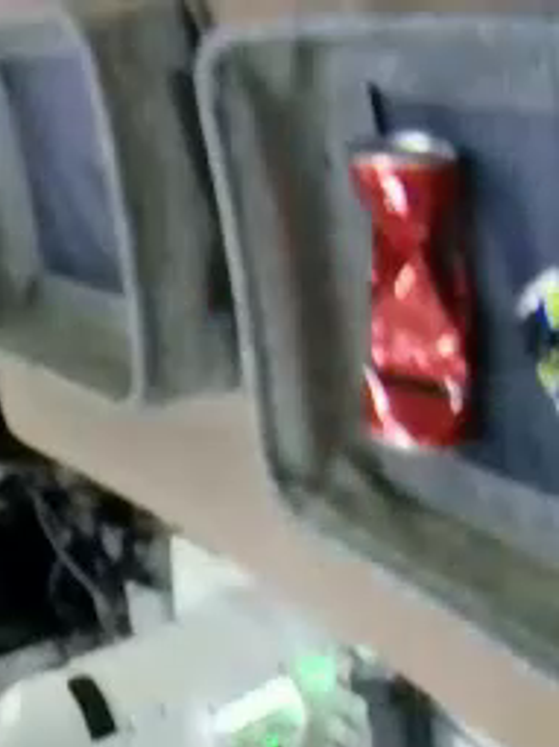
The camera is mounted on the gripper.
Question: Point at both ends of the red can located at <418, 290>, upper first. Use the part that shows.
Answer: <407, 131> and <417, 450>

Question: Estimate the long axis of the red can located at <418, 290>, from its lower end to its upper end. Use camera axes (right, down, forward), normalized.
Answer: (0.01, -0.95, -0.32)

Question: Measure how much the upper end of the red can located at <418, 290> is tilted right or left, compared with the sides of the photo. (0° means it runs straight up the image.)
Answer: left by 2°

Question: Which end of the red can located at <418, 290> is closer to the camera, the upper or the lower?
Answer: upper

